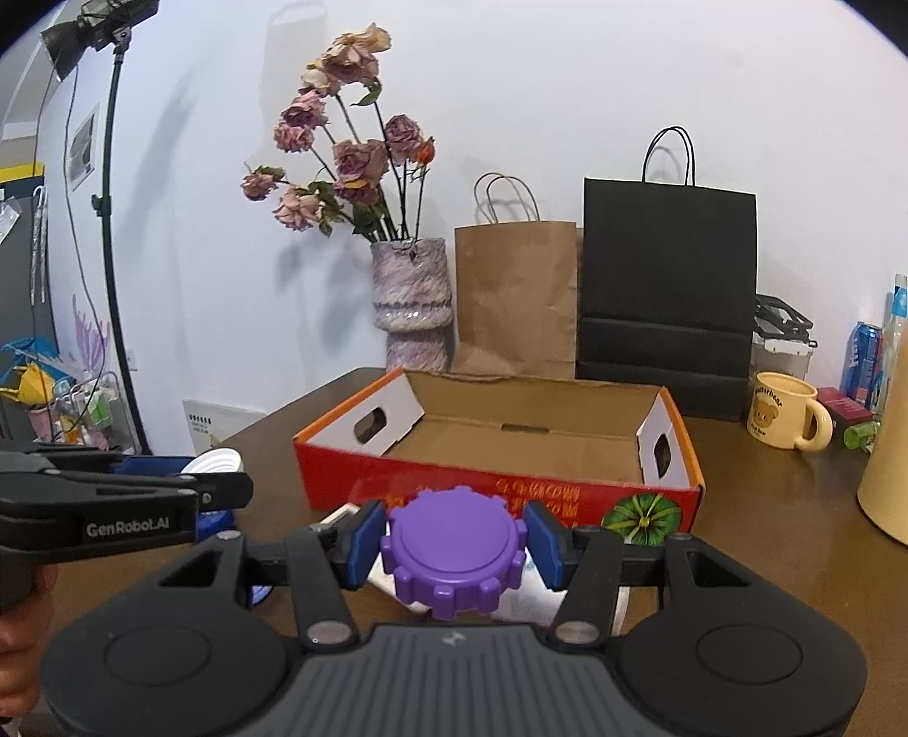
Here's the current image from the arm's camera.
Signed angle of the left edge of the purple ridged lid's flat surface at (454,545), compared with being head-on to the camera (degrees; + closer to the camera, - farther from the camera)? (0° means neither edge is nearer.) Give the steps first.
Normal (right, down, forward): x=-0.03, y=-0.90, z=-0.45
Result: -2
